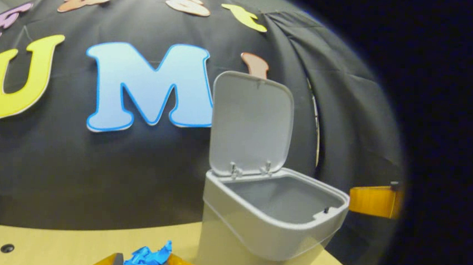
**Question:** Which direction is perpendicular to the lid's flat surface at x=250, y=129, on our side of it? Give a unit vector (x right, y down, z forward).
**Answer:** x=0.55, y=0.13, z=-0.82

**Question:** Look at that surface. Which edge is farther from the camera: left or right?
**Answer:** right

